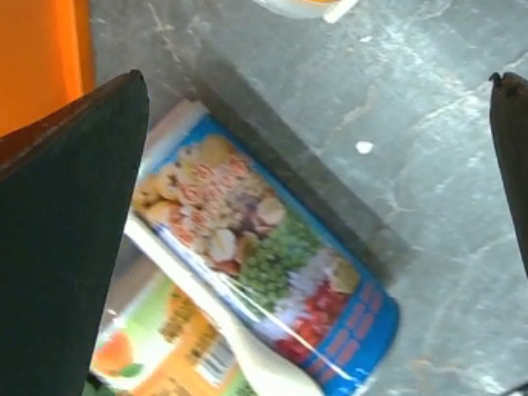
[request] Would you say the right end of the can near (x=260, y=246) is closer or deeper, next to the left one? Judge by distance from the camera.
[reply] Deeper.
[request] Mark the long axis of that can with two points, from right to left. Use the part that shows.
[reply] (x=382, y=366) and (x=147, y=134)
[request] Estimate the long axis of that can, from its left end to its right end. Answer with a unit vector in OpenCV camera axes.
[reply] x=0.71, y=0.69, z=0.17
